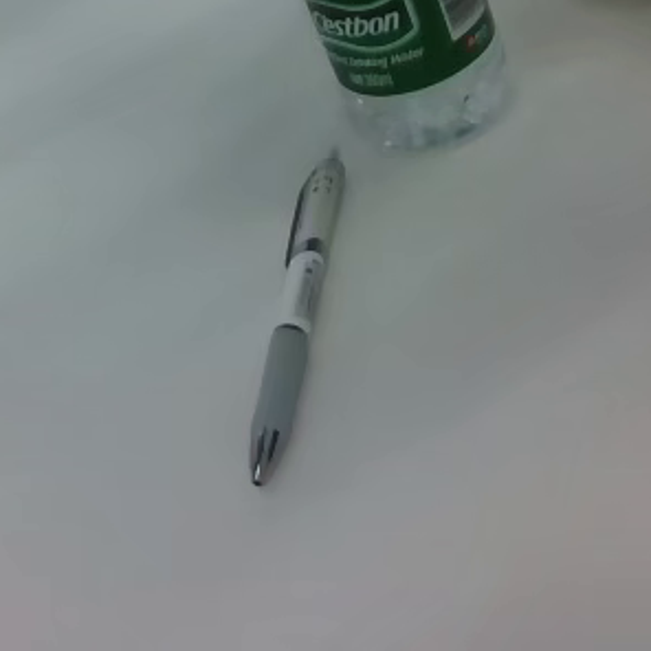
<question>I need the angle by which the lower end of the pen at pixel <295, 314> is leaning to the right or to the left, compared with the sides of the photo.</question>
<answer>left by 11 deg</answer>
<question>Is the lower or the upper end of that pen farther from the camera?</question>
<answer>upper</answer>
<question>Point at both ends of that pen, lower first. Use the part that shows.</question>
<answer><261, 486> and <329, 149></answer>
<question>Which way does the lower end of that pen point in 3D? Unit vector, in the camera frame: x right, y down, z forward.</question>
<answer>[-0.14, 0.73, -0.67]</answer>
